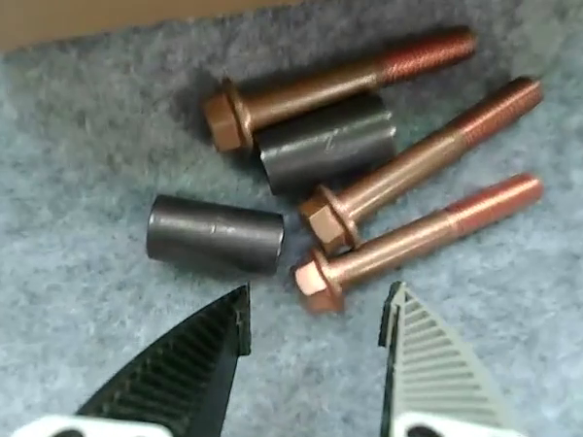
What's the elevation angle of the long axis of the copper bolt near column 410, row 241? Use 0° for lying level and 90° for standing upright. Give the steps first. Ends: right column 540, row 182; left column 299, row 292
Axis, left to right (right, down, forward): [0.90, -0.39, 0.19]
Up: [0.11, 0.12, -0.99]
Result: 8 degrees
